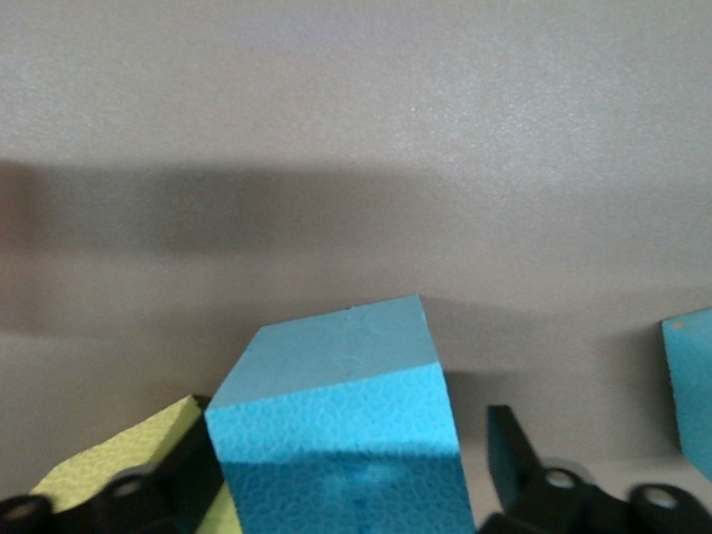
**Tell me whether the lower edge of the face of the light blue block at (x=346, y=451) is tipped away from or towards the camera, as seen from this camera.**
Away.

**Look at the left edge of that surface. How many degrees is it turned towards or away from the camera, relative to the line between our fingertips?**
0°.

